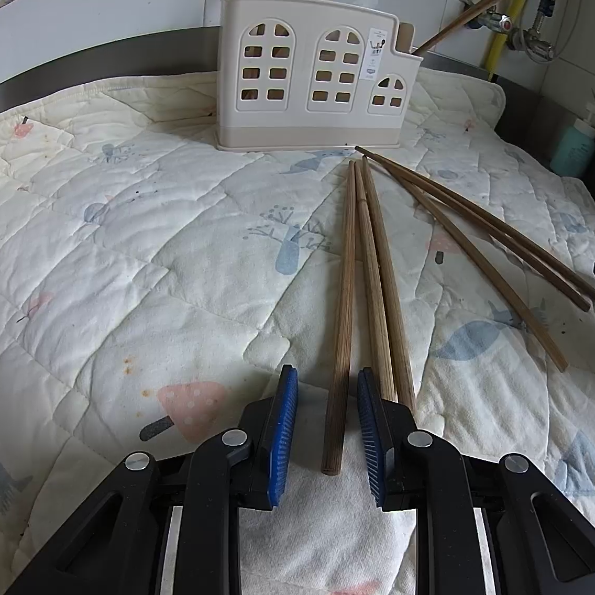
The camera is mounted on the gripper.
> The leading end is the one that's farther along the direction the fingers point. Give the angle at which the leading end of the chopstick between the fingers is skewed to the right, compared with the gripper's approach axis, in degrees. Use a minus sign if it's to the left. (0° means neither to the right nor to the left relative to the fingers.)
6
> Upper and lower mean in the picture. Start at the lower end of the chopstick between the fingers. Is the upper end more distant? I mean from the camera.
Yes
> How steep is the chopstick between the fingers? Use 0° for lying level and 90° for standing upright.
0 degrees
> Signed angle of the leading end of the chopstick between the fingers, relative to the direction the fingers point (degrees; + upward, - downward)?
33
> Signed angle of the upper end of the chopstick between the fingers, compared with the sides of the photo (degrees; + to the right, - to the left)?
4
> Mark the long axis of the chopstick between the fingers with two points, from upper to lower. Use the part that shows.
[352, 161] and [332, 475]
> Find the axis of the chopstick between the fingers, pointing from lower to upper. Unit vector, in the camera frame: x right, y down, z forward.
(0.14, -0.74, 0.65)
